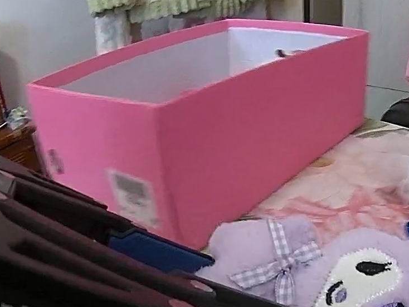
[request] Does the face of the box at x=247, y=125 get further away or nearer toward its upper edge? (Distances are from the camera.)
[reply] Nearer.
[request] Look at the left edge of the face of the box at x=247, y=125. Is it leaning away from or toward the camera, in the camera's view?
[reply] Toward.
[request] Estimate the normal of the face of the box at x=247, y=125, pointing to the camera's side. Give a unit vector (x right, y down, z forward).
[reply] x=0.71, y=0.22, z=-0.67
